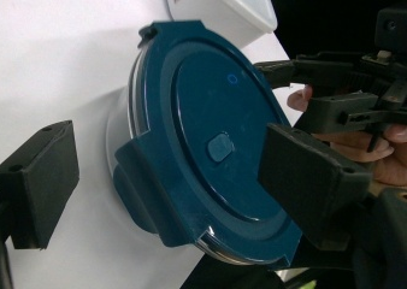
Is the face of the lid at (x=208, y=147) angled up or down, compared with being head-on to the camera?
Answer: Up.
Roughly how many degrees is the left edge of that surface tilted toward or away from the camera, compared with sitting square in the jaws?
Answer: Toward the camera by 37 degrees.
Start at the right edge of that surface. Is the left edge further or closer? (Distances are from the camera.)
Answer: Closer.
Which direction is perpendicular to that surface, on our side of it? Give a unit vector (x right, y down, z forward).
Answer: (0.73, -0.33, -0.60)
